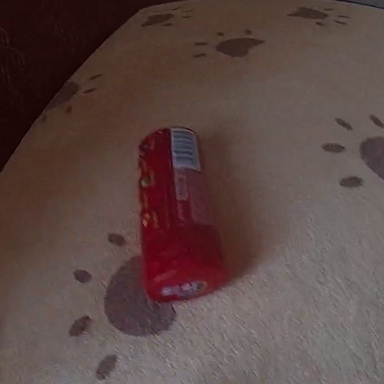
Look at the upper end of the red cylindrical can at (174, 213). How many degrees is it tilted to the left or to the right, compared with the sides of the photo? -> 8 degrees to the left.
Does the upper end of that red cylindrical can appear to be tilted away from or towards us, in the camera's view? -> Away from us.
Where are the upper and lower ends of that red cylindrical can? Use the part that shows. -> (164, 127) and (187, 300)
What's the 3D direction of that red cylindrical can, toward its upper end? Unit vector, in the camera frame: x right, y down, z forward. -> [-0.14, -0.75, 0.64]
